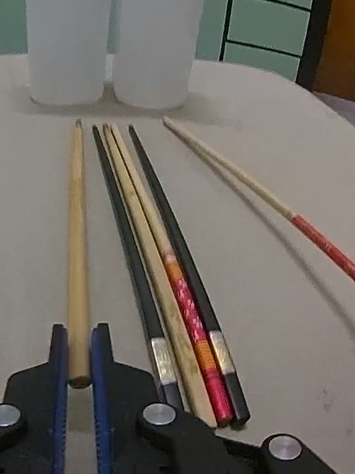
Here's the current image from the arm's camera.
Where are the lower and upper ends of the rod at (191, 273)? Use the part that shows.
(245, 423) and (128, 126)
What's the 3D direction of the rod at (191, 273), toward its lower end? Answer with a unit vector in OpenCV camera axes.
x=0.27, y=0.63, z=-0.73
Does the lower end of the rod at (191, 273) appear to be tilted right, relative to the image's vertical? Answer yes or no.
Yes.
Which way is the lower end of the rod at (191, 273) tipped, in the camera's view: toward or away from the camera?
Toward the camera.
